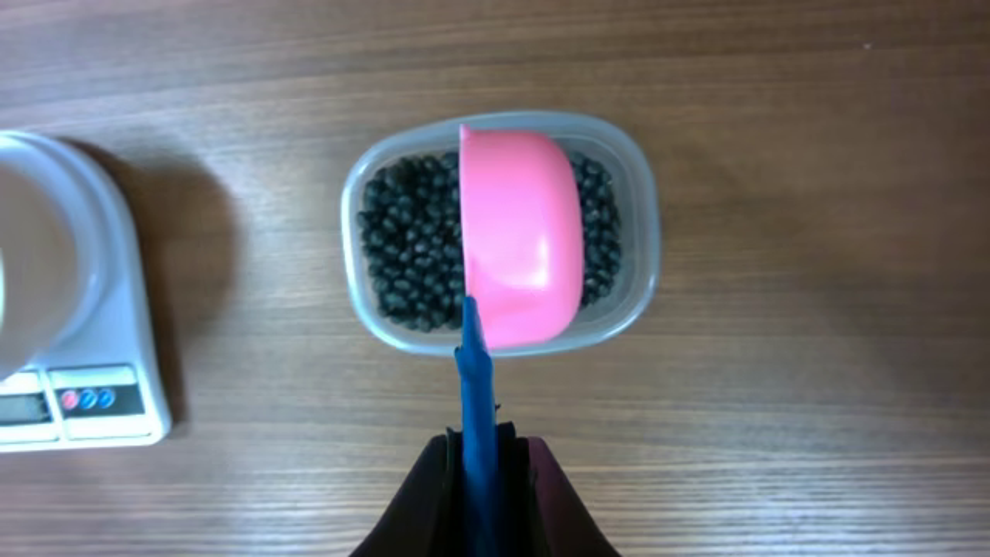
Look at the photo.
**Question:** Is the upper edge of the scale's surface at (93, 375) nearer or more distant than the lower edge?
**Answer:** Nearer

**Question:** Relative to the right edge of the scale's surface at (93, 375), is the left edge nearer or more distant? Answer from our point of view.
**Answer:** More distant

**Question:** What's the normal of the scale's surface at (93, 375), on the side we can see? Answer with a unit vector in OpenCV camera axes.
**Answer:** (-0.08, 0.21, -0.97)

